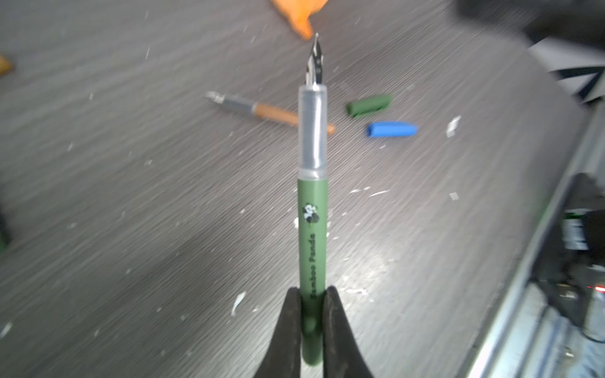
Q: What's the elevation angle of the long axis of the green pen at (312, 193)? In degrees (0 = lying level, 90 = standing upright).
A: 26 degrees
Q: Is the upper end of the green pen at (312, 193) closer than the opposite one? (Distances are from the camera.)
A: yes
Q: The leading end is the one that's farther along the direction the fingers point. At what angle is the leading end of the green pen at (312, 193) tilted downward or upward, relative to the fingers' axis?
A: upward by 74 degrees
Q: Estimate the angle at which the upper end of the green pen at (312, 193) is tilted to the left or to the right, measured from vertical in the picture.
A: to the right by 1 degree
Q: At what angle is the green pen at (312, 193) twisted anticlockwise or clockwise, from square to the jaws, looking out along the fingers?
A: clockwise by 1 degree
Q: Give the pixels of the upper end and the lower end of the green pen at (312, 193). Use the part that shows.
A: (314, 34) and (311, 364)
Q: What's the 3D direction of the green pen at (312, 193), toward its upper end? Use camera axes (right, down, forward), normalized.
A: (0.00, -0.98, -0.22)
